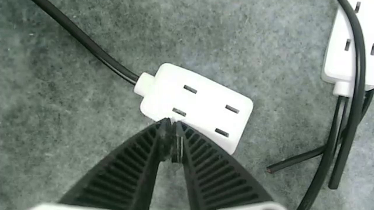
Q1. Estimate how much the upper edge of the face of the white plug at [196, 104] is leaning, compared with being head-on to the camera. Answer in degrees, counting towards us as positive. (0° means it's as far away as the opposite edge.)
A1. -1

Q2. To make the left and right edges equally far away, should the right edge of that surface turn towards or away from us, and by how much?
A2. turn it towards us by 3°

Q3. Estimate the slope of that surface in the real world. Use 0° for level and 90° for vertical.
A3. 9°

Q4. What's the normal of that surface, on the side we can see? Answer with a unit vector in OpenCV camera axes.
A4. x=0.01, y=-0.01, z=-1.00

